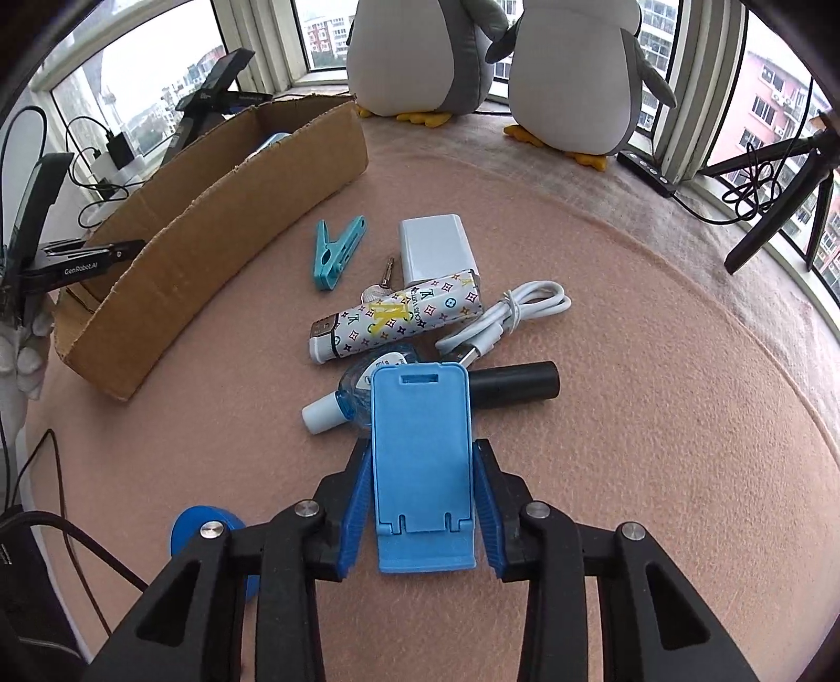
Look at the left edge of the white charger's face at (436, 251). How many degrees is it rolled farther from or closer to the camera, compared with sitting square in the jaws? 4 deg farther
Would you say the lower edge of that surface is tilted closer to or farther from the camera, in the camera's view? Closer
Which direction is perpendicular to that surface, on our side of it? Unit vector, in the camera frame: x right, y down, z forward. x=-0.08, y=-0.50, z=-0.86
